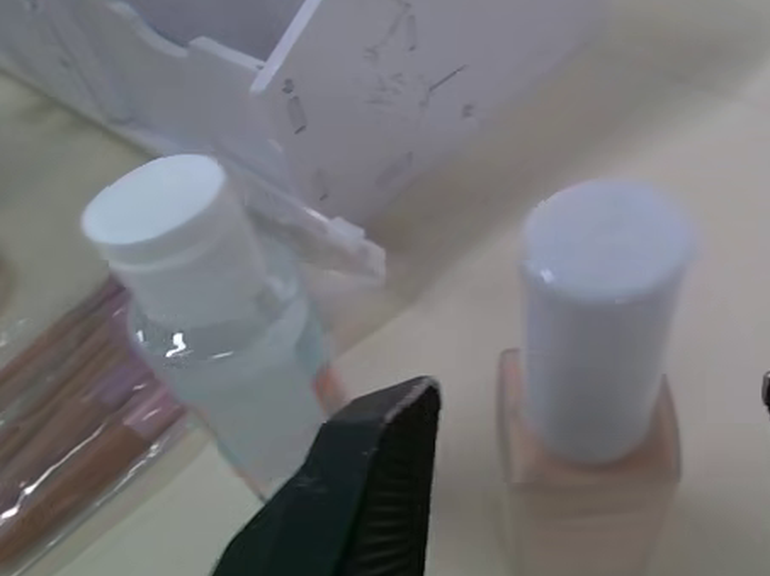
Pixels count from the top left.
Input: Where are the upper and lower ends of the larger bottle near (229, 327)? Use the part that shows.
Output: (143, 164) and (308, 474)
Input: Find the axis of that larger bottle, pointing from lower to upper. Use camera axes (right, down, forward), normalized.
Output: [-0.19, -0.74, -0.65]
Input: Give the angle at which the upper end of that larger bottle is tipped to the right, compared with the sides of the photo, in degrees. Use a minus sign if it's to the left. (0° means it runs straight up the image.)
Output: -28
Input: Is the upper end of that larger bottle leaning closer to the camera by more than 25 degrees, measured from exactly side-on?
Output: Yes
